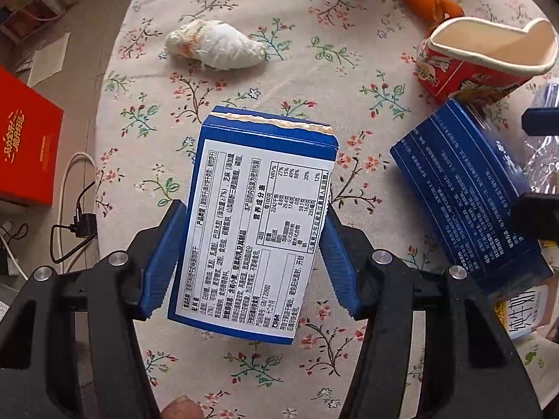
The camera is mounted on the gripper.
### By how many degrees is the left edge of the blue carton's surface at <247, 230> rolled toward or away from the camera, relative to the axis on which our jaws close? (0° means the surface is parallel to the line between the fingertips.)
away by 5°

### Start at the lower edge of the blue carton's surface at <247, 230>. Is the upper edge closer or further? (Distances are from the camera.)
closer

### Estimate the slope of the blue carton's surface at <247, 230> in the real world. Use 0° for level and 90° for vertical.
13°

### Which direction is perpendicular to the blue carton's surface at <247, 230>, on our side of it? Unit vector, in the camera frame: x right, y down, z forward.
[0.02, 0.11, -0.99]

